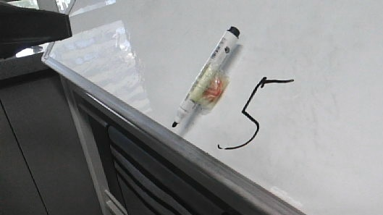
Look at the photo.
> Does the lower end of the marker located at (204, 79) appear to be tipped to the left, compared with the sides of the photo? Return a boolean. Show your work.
Ends: lower (174, 128); upper (236, 28)
Result: true
